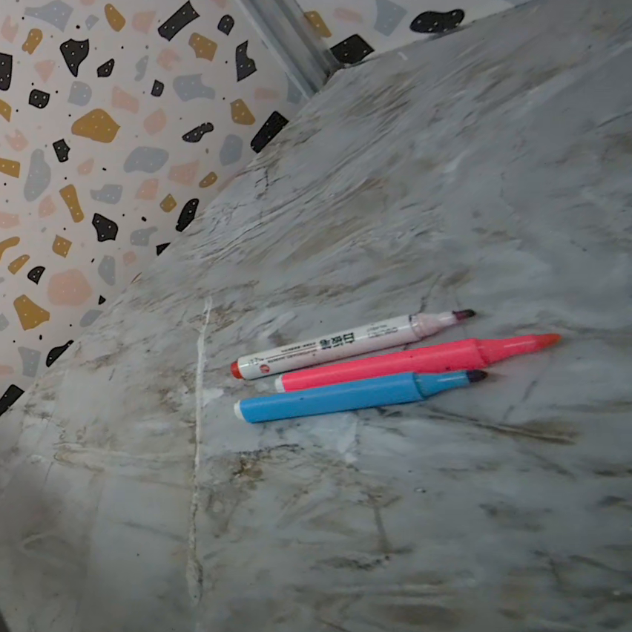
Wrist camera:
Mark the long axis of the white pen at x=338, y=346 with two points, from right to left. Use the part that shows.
x=473, y=313 and x=232, y=372
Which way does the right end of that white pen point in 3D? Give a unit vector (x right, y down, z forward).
(0.90, -0.31, -0.31)
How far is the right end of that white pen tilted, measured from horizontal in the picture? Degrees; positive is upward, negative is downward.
14
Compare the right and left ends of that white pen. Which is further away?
Left
